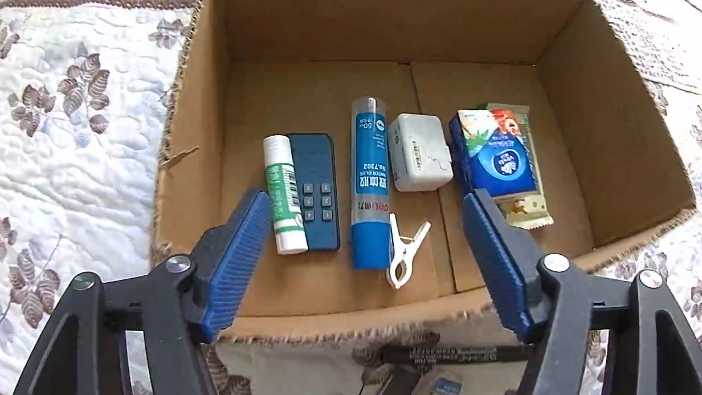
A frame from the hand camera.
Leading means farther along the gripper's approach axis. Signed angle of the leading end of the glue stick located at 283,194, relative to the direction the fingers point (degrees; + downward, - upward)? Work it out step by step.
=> Ends: upper 275,135; lower 294,253
Axis, lower to upper (right, down, forward): x=-0.23, y=-0.90, z=0.36
Fingers: x=0.02, y=-0.51, z=0.86
Result: -38
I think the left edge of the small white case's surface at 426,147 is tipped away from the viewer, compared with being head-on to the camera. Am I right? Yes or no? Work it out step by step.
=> Normal (right, down, forward): x=0.34, y=-0.30, z=-0.89
Result: No.
